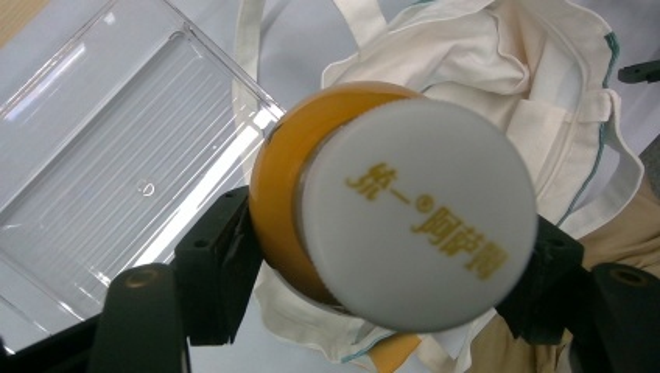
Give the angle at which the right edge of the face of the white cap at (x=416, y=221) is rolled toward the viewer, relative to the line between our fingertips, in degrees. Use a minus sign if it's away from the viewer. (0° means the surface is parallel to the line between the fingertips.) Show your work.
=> Normal (right, down, forward): x=0.06, y=0.00, z=-1.00
Line between the fingertips: x=1.00, y=0.00, z=0.00
Result: -3
